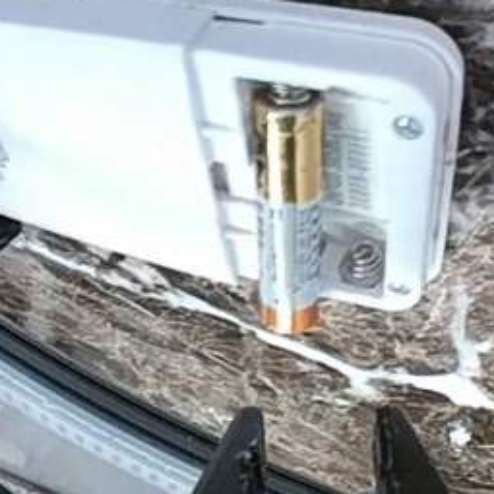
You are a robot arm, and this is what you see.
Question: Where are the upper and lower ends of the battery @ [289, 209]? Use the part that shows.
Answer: [290, 86] and [288, 332]

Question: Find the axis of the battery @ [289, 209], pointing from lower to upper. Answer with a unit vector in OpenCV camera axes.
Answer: (-0.03, -0.73, -0.69)

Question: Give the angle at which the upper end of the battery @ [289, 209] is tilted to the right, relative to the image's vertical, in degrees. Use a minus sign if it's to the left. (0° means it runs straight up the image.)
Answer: 0

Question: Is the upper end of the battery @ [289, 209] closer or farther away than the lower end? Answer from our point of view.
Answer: Closer

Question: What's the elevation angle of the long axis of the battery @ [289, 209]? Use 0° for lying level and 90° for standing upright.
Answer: 8°

